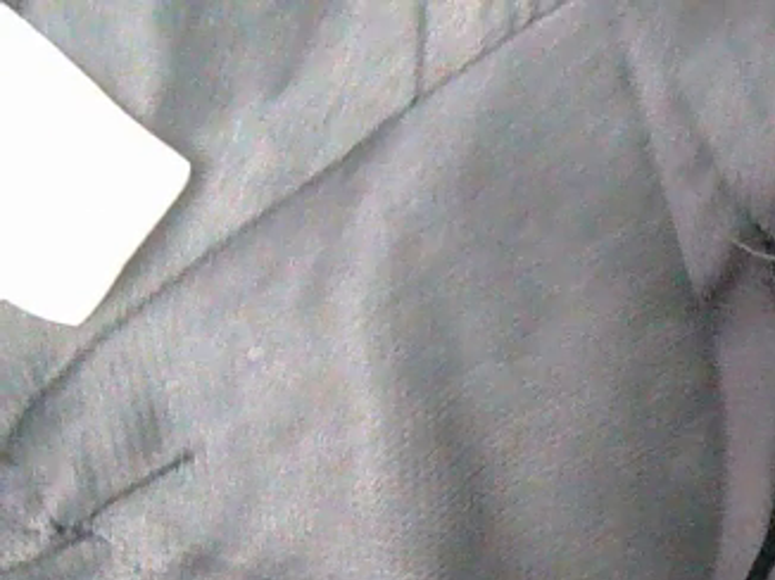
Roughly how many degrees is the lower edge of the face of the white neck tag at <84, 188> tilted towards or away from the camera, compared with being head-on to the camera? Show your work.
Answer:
Normal (right, down, forward): [-0.19, 0.23, -0.96]
Result: away from the camera by 11 deg
